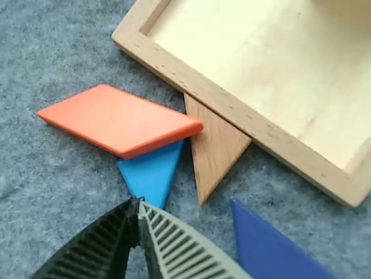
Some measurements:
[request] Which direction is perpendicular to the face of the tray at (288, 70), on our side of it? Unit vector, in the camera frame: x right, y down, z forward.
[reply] [-0.04, -0.15, -0.99]
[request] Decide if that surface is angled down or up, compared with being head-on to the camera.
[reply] up
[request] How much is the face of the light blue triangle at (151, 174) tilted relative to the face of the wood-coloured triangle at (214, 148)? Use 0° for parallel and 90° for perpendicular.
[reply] 1 degree
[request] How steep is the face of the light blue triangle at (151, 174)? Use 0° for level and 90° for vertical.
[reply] 3 degrees
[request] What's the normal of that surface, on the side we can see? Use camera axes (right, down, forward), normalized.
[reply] [-0.07, -0.17, -0.98]
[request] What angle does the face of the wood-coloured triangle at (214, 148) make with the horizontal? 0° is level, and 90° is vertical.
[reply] 1 degree
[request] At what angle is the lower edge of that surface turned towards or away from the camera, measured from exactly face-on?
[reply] 7 degrees towards
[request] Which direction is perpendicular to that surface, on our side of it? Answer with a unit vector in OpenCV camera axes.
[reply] [-0.06, -0.15, -0.99]
